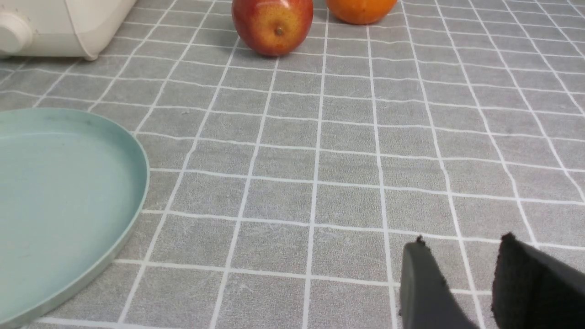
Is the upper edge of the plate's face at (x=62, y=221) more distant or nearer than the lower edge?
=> More distant
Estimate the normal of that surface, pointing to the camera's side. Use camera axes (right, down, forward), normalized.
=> [0.03, -0.72, -0.69]
